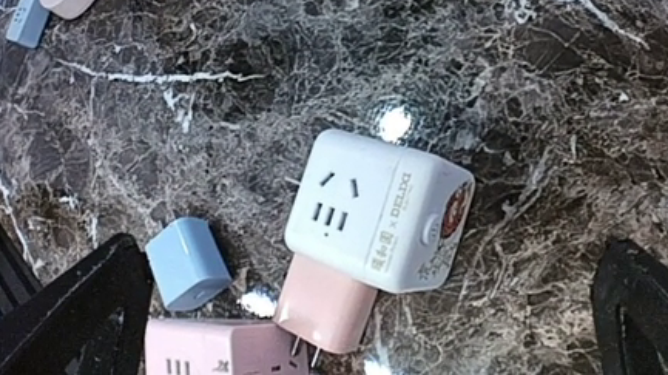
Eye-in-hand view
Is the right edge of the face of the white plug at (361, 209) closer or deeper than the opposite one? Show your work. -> Normal (right, down, forward): x=-0.53, y=-0.16, z=-0.83
Result: Closer.
